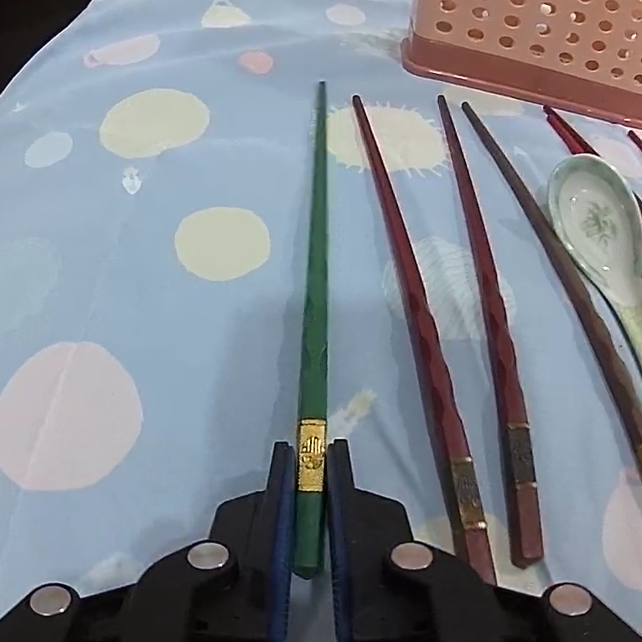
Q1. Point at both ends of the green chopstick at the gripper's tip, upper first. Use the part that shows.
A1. (322, 81) and (307, 577)

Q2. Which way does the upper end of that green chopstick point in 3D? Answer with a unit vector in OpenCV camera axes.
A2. x=0.02, y=-0.76, z=0.65

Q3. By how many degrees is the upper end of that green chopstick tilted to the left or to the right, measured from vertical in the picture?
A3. to the right by 2°

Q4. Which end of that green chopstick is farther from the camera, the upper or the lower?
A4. the upper end

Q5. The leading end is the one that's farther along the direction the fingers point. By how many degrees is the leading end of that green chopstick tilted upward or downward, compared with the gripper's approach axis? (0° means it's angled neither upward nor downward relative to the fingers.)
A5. upward by 34°

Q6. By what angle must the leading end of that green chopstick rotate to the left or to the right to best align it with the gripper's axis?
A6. turn it to the left by 2°

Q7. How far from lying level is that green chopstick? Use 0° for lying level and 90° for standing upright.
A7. 2°

